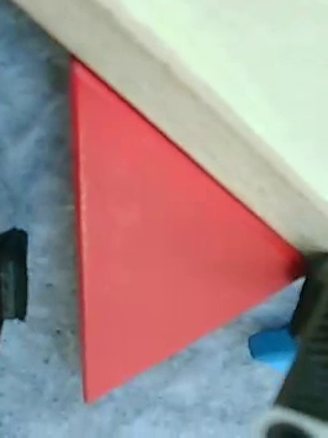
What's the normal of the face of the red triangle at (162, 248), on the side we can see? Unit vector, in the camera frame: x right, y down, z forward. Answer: x=0.18, y=0.63, z=-0.76
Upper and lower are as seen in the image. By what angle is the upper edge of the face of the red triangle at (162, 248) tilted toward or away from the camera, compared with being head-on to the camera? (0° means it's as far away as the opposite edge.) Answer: Toward by 42°.
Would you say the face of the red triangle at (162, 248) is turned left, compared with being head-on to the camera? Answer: No.
